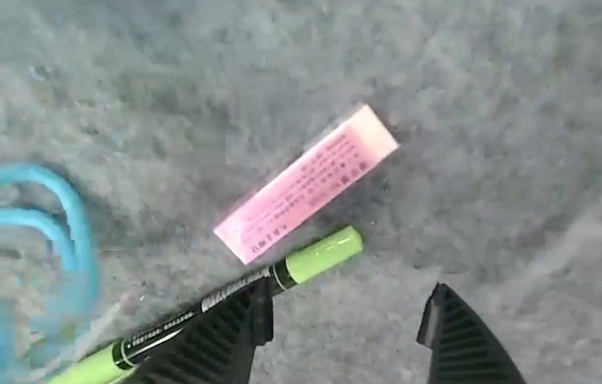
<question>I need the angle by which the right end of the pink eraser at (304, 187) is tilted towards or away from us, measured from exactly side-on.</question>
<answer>13 degrees towards us.</answer>
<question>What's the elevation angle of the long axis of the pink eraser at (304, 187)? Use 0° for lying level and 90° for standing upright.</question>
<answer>0 degrees.</answer>
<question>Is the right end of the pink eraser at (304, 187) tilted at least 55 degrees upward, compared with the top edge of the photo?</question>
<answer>No.</answer>
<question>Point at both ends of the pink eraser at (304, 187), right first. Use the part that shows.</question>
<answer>(383, 124) and (227, 248)</answer>
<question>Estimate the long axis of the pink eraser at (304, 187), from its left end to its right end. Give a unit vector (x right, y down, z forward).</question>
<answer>(0.76, -0.60, -0.23)</answer>
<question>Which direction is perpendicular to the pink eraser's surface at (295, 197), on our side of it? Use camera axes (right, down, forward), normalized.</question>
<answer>(-0.11, 0.25, -0.96)</answer>
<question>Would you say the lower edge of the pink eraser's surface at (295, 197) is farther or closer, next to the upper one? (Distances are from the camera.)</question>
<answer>Farther.</answer>
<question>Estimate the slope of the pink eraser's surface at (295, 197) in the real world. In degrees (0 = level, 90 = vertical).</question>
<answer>5 degrees.</answer>
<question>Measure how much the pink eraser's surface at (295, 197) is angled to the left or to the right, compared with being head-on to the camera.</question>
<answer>7 degrees to the left.</answer>
